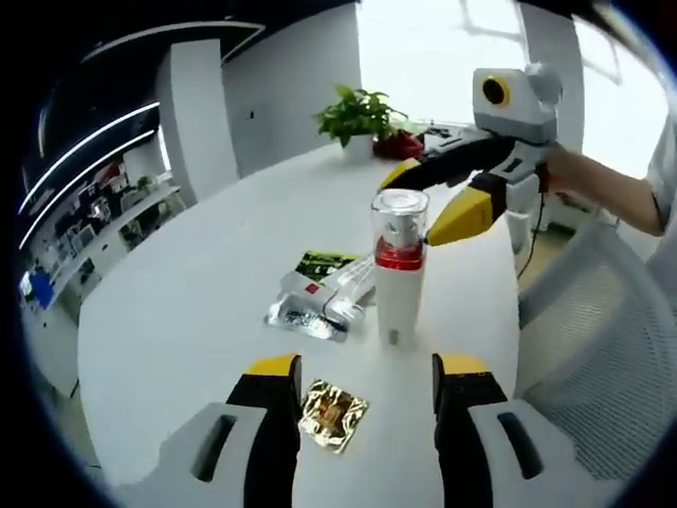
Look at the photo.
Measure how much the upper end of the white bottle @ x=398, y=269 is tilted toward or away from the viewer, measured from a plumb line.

away from the viewer by 4°

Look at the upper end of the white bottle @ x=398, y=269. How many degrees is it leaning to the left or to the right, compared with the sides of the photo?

to the left by 1°

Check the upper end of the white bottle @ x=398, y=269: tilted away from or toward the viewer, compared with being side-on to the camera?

toward the viewer

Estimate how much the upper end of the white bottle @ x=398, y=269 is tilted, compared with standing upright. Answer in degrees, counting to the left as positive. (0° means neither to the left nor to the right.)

3

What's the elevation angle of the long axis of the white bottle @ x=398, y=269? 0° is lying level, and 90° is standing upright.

85°

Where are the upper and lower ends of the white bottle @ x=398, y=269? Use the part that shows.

x=395, y=189 and x=398, y=348

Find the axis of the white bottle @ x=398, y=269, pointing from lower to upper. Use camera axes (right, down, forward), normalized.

x=-0.17, y=-0.85, z=-0.51

